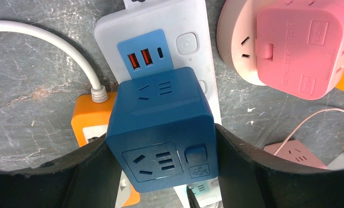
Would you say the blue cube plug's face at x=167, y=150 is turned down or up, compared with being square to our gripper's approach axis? up
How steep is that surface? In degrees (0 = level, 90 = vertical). 8°
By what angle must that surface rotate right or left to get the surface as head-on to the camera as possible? turn it left by 7°
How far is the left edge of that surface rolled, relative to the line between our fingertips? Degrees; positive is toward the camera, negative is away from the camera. 5
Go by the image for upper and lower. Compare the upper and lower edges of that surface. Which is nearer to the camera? upper
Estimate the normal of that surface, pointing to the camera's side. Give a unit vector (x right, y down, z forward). x=0.10, y=0.52, z=-0.85
